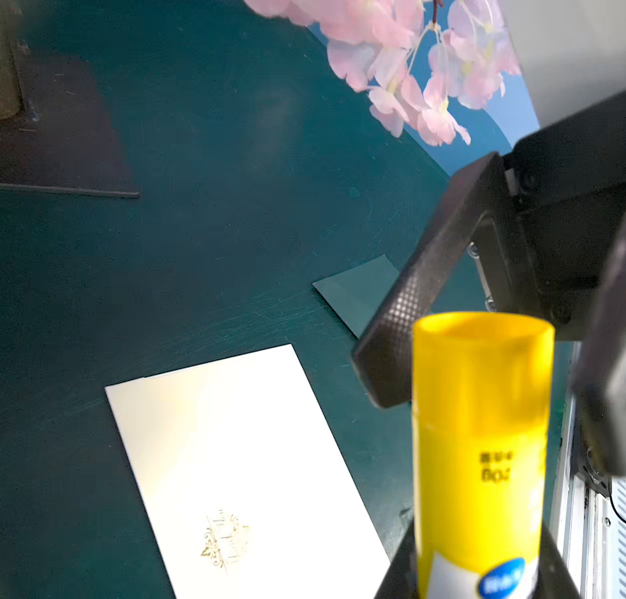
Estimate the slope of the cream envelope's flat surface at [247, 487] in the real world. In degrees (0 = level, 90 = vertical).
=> 0°.
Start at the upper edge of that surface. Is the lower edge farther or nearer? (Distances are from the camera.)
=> Nearer.
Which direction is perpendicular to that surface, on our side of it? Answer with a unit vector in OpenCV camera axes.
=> (0.27, -0.54, -0.80)
